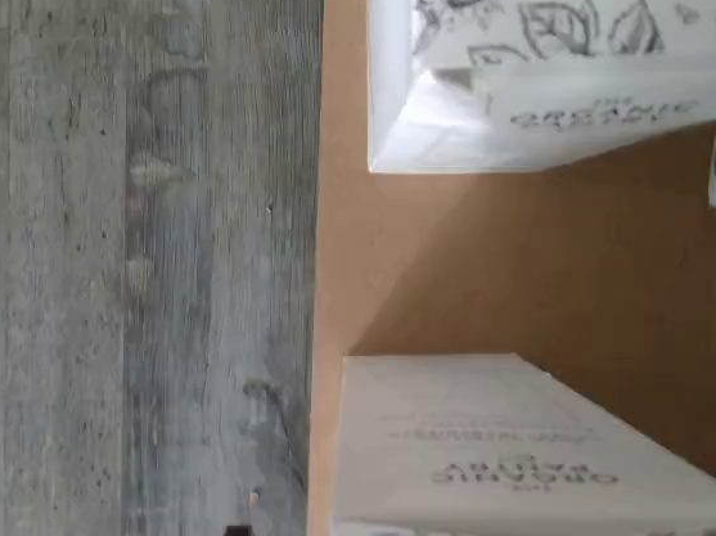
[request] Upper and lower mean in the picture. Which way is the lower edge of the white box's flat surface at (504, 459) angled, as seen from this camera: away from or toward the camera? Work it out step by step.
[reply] Normal (right, down, forward): x=-0.03, y=-1.00, z=-0.02
Result: Toward.
